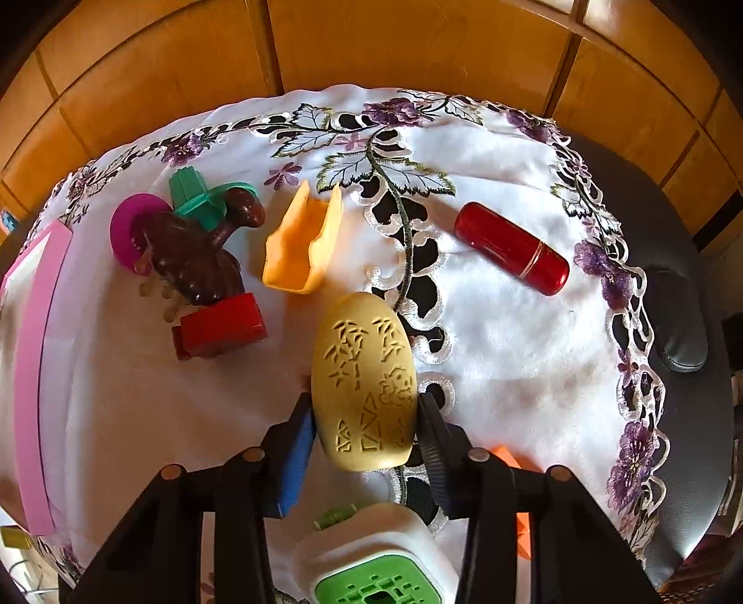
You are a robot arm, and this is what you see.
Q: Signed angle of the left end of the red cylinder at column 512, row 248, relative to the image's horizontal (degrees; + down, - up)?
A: -33
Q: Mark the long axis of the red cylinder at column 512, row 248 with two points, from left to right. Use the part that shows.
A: column 456, row 215 and column 565, row 284
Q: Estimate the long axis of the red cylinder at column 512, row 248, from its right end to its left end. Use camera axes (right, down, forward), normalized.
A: (-0.78, -0.53, 0.33)
